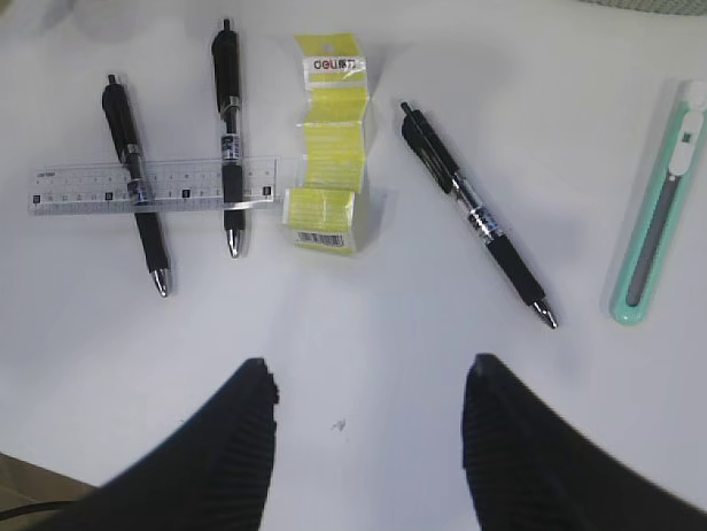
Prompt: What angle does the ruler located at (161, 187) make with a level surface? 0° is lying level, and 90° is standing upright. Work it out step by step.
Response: Ends: left (26, 191); right (278, 184)
Axis, right to left (right, down, forward): [-0.98, 0.00, 0.22]
Up: [-0.23, -0.11, -0.97]
Result: 1 degree

